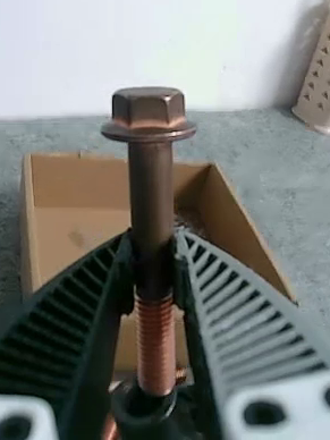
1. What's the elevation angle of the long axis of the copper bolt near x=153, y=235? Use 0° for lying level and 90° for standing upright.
71 deg
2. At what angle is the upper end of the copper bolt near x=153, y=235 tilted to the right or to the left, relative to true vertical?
16 deg left
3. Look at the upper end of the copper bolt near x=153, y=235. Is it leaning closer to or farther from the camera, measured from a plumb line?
Farther
